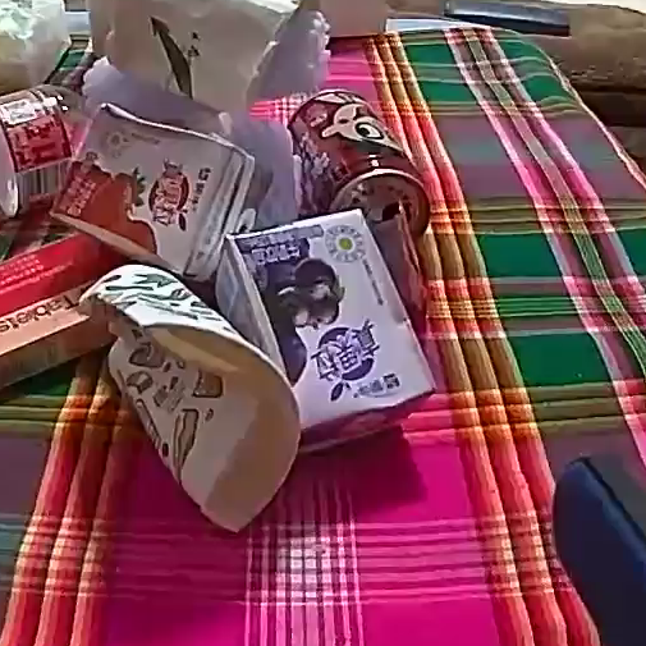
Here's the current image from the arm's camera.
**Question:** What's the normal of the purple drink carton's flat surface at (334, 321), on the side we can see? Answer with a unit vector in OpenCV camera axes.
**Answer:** [0.28, -0.42, -0.86]

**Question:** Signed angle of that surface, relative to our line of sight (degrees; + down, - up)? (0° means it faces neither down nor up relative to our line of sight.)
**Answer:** -26

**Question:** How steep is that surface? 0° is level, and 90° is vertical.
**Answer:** 29°.

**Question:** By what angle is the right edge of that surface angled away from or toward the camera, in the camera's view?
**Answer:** Away from the camera by 19°.

